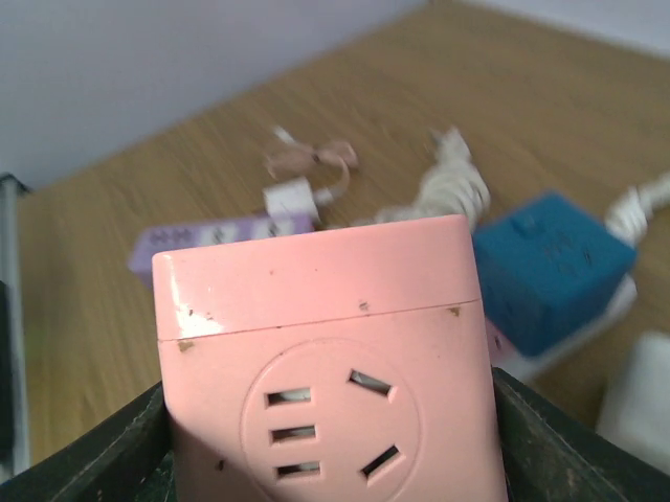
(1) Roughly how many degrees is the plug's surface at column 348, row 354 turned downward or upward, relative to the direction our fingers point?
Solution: up by 29°
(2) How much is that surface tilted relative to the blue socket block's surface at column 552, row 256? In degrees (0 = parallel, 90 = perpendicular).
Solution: 38°
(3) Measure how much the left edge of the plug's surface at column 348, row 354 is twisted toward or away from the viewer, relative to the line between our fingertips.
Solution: toward by 2°
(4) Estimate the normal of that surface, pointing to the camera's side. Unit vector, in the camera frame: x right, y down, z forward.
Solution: (0.02, -0.06, -1.00)
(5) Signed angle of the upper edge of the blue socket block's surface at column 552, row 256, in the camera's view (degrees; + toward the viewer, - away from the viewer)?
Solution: -39
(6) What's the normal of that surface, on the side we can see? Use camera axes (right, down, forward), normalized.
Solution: (-0.21, -0.62, -0.75)
